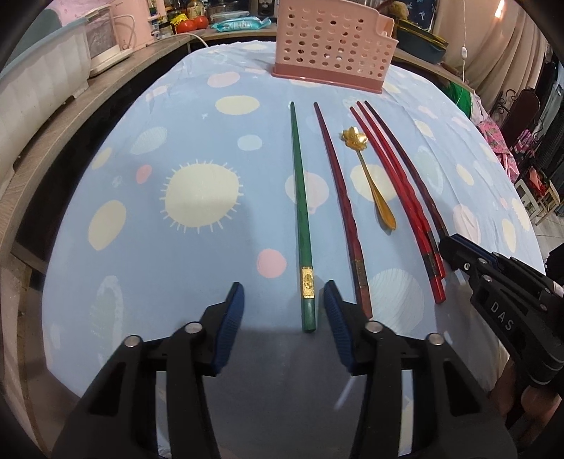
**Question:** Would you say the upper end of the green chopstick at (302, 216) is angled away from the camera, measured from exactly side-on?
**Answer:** Yes

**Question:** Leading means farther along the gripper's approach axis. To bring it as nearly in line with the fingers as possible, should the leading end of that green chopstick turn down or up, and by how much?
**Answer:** Turn it 46 degrees down

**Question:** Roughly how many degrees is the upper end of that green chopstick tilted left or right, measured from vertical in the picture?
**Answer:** 5 degrees left

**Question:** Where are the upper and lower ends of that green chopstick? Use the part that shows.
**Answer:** (291, 101) and (309, 332)

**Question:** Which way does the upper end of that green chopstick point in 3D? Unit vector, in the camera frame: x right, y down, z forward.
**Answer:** [-0.02, -0.87, 0.49]

